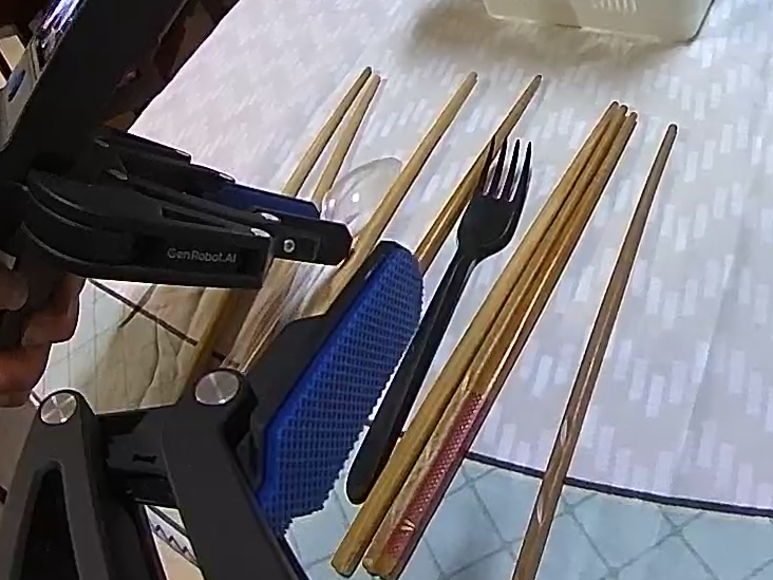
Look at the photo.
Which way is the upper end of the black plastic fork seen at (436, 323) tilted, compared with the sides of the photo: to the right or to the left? Right
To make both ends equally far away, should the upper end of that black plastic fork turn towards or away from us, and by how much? Turn it towards us by 16 degrees
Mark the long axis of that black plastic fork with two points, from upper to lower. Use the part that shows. (529, 144) and (351, 501)
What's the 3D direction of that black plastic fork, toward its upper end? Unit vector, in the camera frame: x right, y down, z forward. (0.49, -0.84, 0.26)
